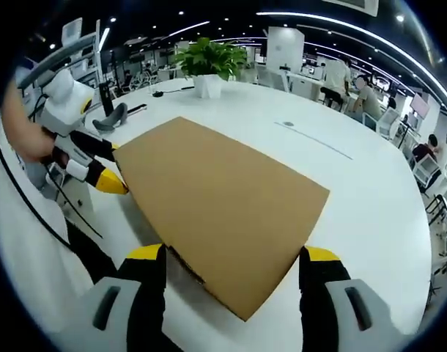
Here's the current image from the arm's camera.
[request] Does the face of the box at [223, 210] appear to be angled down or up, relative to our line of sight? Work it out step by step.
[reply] Normal (right, down, forward): x=-0.01, y=-0.70, z=-0.72
Result: up
